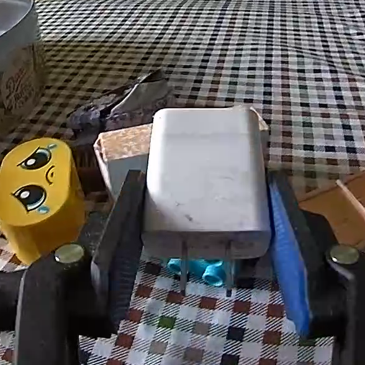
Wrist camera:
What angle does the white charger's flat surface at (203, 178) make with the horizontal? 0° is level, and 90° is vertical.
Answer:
15 degrees
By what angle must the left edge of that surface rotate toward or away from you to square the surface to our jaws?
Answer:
0 degrees
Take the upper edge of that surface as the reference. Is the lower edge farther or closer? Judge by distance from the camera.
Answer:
Closer
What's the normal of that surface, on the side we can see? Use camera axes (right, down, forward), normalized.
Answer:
x=-0.05, y=-0.51, z=-0.86
